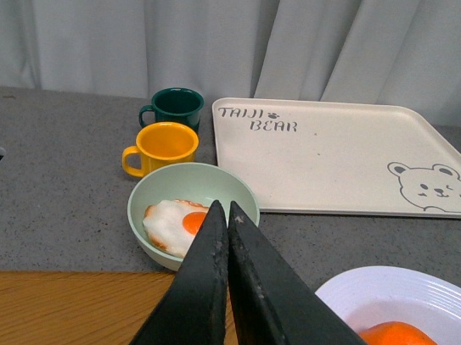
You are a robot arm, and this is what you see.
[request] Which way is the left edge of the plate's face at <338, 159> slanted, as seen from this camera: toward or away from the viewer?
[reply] Toward.
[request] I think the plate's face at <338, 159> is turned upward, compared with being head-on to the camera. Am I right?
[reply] Yes.
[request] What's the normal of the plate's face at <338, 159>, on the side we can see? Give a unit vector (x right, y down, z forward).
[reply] [0.14, -0.75, -0.65]
